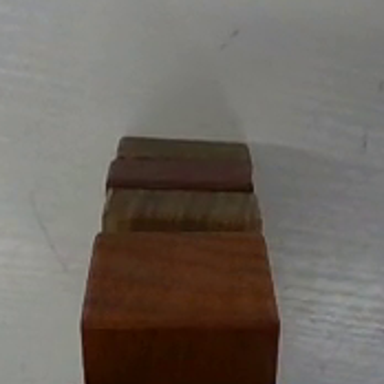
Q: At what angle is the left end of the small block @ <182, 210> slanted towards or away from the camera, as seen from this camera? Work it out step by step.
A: Ends: left <102, 210>; right <261, 211>
Axis, right to left (right, down, forward): [-1.00, -0.01, -0.02]
Result: 0°.
